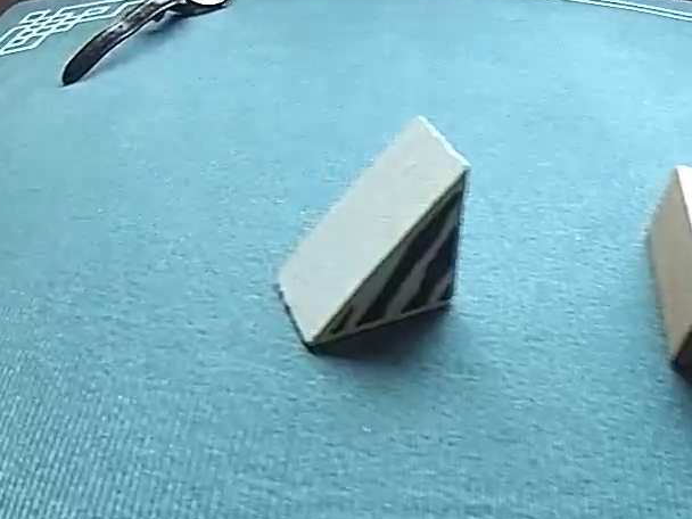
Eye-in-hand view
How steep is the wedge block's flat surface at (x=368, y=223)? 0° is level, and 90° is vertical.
45 deg
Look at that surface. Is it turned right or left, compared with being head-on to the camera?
left
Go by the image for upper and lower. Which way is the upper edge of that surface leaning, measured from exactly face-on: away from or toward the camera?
away
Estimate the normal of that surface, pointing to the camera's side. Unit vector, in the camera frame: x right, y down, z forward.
x=-0.69, y=-0.38, z=-0.61
